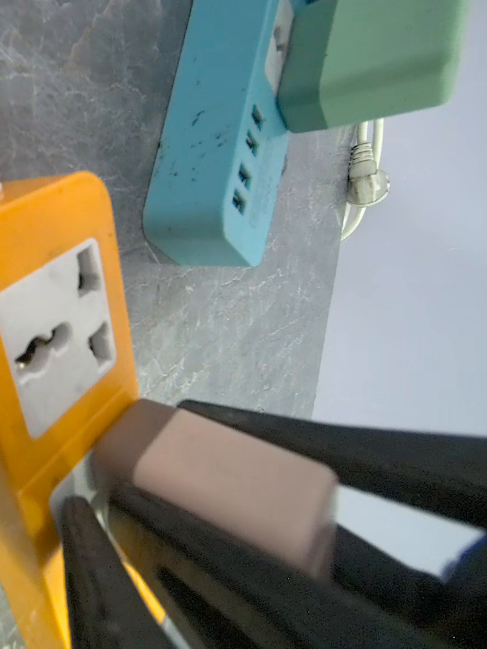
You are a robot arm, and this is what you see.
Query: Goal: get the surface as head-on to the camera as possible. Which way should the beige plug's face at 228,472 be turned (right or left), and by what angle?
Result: Turn it left by 3 degrees.
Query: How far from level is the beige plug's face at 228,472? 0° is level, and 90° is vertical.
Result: 88 degrees.
